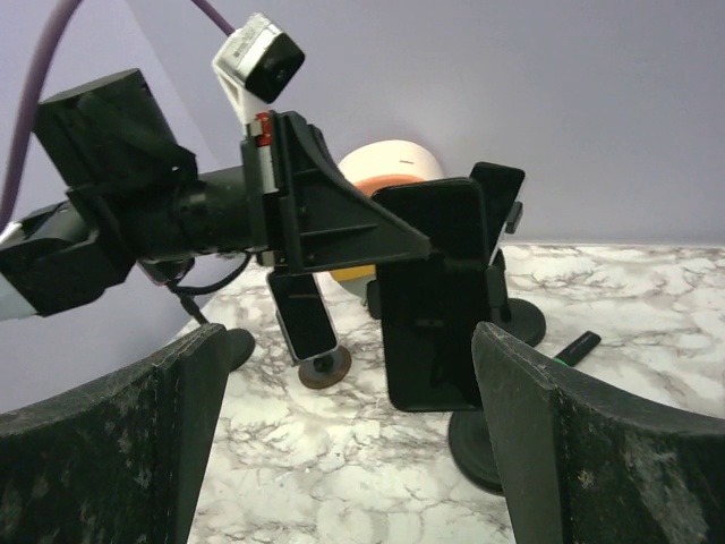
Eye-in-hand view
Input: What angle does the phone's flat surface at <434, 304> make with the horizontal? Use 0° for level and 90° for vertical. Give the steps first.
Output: Normal (right, down, forward): (-0.19, 0.05, -0.98)
Up: (-0.30, -0.78, -0.55)
Result: 56 deg.
